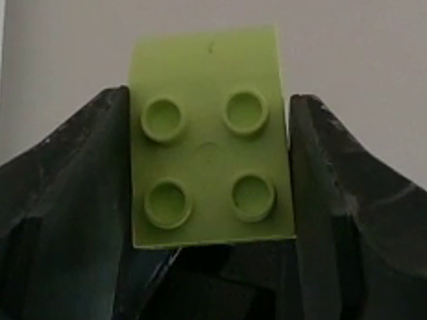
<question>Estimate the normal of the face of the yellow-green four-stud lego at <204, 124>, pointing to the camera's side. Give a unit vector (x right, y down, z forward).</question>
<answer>[-0.11, -0.17, -0.98]</answer>
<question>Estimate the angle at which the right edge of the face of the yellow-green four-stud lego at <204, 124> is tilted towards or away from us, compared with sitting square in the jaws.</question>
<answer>towards us by 3 deg</answer>
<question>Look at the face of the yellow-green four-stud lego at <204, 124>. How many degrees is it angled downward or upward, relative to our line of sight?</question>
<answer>upward by 13 deg</answer>
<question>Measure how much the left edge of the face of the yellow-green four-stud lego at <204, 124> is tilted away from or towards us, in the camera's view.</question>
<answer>away from us by 7 deg</answer>
